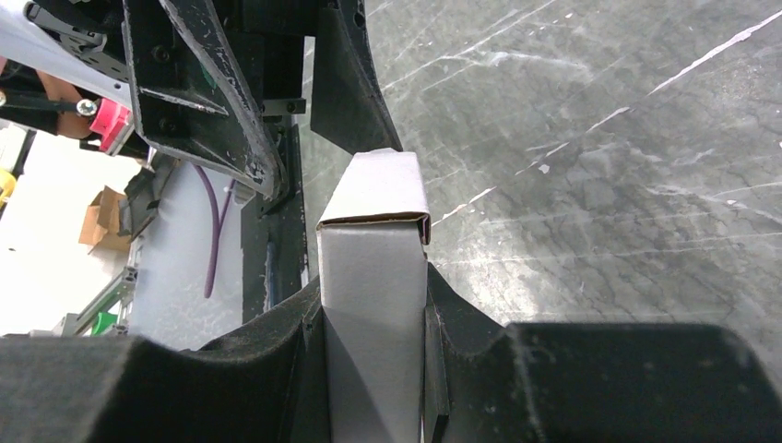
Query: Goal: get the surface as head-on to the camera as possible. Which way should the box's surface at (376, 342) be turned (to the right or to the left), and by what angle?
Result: Turn it right by 6°
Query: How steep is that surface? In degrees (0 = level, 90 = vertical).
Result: 51°
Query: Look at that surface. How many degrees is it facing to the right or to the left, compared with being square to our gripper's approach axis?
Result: Left by 2°
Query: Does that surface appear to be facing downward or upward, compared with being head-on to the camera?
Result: Down
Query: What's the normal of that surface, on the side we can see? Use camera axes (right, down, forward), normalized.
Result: (-0.05, 0.25, -0.97)
